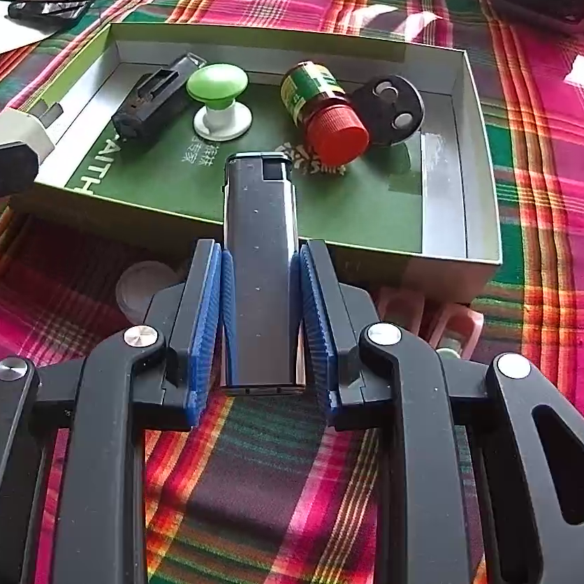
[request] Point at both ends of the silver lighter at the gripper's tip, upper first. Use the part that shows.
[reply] (256, 151) and (264, 393)
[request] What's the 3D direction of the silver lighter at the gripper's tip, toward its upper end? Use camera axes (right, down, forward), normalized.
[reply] (-0.06, -0.94, 0.34)
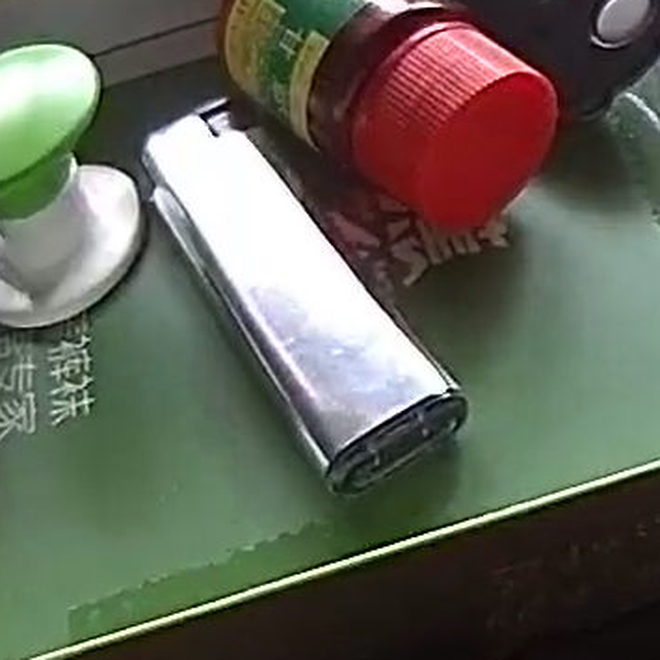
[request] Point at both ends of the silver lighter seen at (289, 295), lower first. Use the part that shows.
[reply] (418, 464) and (170, 119)
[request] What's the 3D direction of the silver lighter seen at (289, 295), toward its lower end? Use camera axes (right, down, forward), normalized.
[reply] (0.48, 0.61, -0.63)
